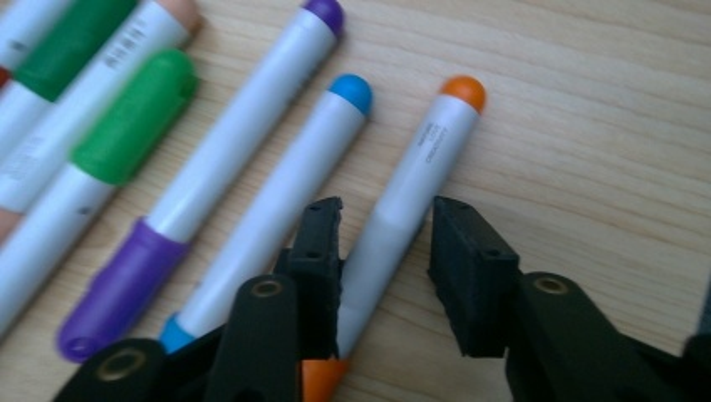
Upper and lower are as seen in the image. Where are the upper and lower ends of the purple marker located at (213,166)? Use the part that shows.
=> (336,2) and (70,359)
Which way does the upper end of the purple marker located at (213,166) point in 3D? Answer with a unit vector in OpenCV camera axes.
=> [0.58, -0.81, 0.05]
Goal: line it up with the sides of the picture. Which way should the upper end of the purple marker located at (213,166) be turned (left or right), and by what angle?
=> Turn it 37 deg left.
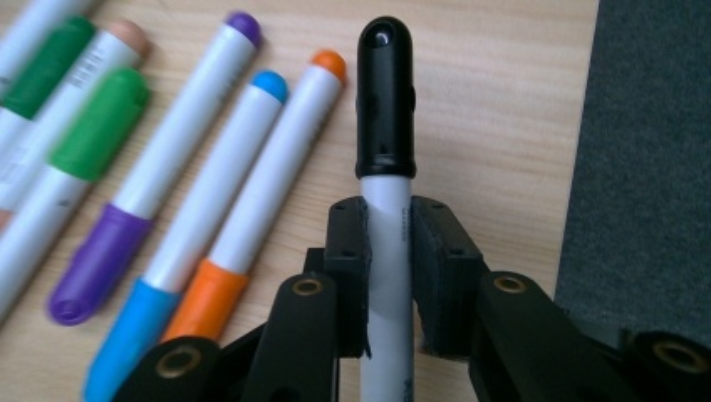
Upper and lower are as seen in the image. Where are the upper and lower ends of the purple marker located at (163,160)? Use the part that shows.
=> (252,17) and (63,324)
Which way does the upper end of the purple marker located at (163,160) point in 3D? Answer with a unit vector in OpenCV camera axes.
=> [0.48, -0.87, 0.10]
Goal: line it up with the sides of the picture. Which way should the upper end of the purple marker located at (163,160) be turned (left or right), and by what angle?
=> Turn it 32 deg left.
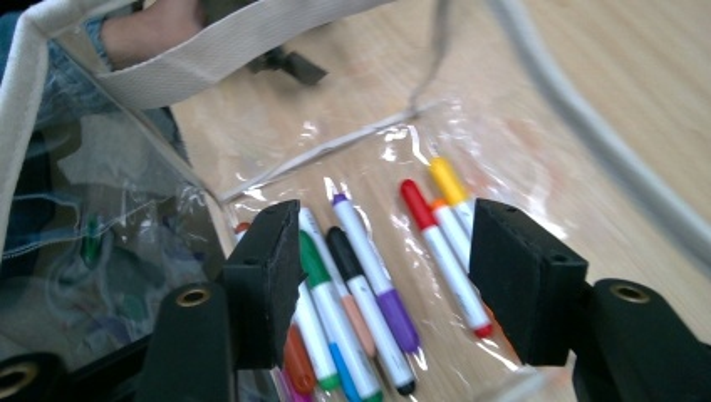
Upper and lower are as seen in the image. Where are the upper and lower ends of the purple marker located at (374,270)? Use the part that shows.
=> (337,194) and (414,352)
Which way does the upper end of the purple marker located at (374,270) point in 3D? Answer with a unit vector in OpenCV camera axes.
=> [-0.42, -0.83, 0.37]
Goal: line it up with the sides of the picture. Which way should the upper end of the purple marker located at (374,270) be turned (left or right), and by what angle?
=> Turn it 26 deg right.
